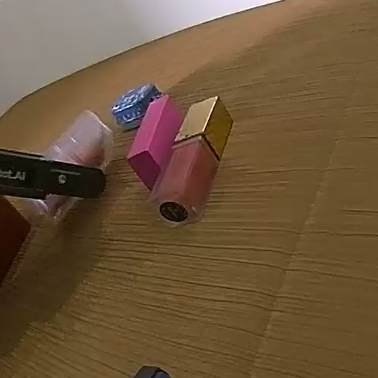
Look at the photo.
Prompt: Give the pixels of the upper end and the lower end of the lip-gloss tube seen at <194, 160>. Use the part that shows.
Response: <219, 97> and <171, 224>

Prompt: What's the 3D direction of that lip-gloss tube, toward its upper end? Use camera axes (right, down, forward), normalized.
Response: (0.29, -0.80, 0.53)

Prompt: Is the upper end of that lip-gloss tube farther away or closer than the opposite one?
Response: Farther away

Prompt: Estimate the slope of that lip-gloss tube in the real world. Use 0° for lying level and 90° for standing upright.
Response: 6°

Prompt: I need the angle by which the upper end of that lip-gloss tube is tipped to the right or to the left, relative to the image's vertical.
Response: Right by 21°

